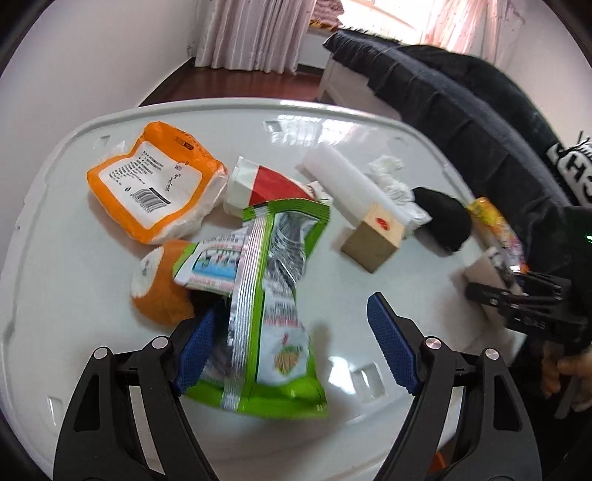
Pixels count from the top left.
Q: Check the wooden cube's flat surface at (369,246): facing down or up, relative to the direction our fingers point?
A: Down
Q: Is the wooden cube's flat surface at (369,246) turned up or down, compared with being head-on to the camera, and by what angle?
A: Down by 31°
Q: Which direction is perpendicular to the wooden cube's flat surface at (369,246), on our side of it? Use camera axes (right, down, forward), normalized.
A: (-0.51, 0.48, -0.71)
